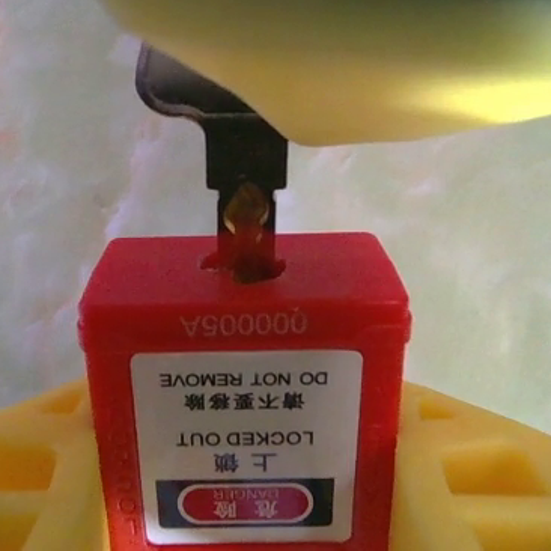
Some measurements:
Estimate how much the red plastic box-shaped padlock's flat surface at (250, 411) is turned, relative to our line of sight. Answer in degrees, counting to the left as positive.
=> -2
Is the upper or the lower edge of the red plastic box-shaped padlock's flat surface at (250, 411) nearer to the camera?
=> the upper edge
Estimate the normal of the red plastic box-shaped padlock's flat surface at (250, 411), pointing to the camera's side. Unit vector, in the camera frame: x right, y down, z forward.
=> [0.06, 0.43, -0.90]
